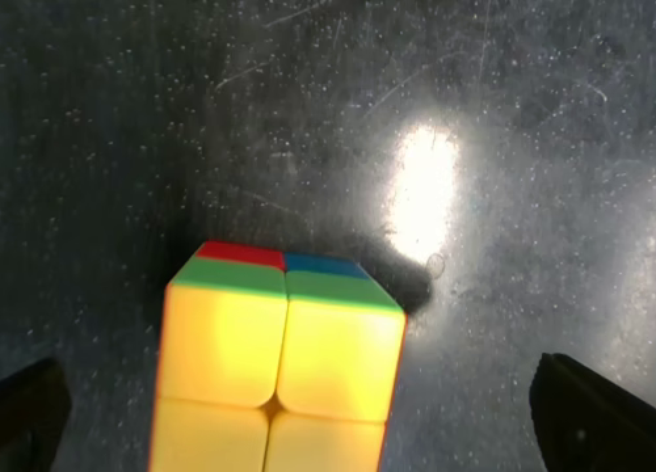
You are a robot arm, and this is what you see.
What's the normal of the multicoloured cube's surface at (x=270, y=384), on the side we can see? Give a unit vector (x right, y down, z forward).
(0.14, 0.14, -0.98)
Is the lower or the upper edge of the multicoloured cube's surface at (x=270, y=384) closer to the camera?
The upper edge
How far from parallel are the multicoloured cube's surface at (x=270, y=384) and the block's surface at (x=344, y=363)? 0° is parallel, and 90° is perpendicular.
0°
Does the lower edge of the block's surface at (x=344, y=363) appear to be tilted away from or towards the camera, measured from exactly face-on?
Away from the camera
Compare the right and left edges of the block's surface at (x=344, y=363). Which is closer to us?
The left edge
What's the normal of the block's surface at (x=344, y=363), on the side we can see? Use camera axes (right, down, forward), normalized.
(0.13, 0.14, -0.98)
